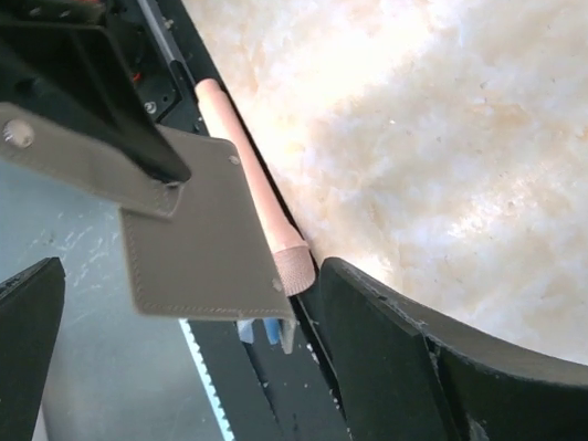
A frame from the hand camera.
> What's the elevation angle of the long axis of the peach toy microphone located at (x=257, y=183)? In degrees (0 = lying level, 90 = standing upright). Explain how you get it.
Ends: upper (x=205, y=79); lower (x=309, y=288)
Axis, lower to upper (right, down, forward): x=-0.42, y=-0.82, z=0.39
Up: x=-0.48, y=-0.03, z=-0.88
Result: 7°
